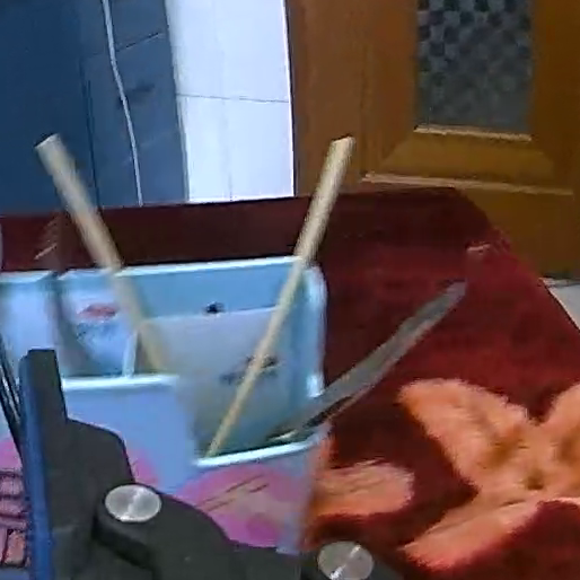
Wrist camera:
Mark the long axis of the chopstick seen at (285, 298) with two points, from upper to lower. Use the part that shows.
(347, 135) and (212, 457)

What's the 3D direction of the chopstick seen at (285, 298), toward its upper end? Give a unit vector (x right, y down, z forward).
[0.38, -0.90, -0.21]

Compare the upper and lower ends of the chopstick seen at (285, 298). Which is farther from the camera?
Lower.

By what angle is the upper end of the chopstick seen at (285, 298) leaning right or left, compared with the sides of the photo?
23° right.

